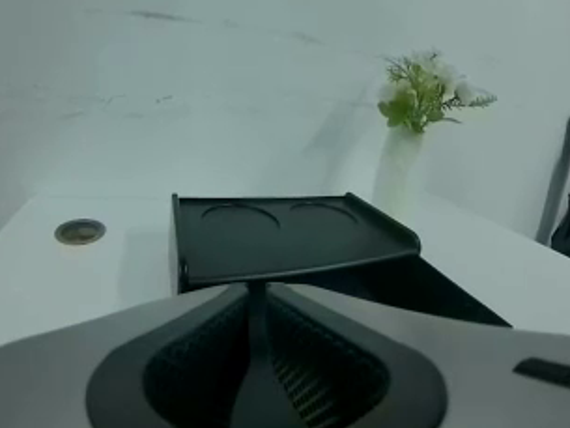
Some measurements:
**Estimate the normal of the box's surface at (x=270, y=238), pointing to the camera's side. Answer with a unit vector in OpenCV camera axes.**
(0.16, -0.89, -0.43)

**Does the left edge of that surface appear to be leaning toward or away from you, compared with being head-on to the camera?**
Toward

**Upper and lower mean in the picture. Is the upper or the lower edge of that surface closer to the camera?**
The lower edge

